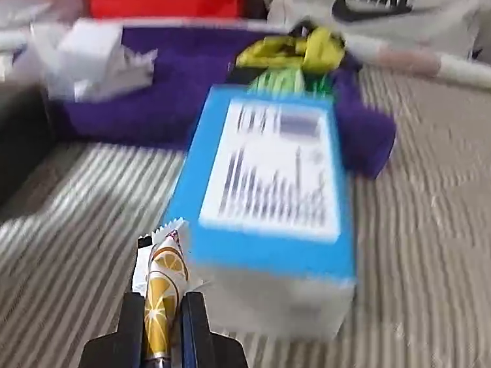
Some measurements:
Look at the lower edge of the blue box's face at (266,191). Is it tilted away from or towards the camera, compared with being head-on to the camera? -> towards
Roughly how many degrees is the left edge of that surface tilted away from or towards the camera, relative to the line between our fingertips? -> away by 5 degrees
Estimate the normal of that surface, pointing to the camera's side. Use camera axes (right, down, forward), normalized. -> (0.05, -0.76, -0.64)
